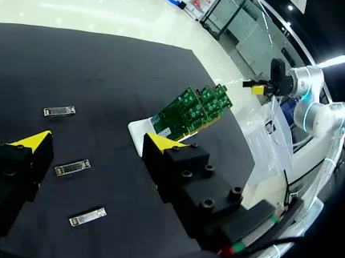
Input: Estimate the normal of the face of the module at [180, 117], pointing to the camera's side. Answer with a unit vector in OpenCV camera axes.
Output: (-0.58, 0.21, -0.79)
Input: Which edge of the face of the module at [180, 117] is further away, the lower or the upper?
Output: The lower edge.
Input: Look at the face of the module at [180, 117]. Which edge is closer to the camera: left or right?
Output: The right edge.
